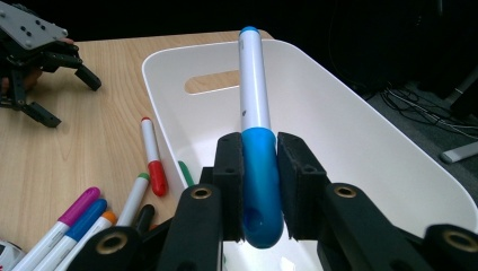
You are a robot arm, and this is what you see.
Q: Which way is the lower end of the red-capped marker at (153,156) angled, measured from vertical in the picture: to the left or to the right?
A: Right
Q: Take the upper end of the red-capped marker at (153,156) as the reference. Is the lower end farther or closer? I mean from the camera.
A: Closer
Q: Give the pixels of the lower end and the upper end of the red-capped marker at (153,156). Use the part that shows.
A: (161,195) and (145,117)
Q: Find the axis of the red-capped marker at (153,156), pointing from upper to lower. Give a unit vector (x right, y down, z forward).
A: [0.37, 0.70, -0.61]
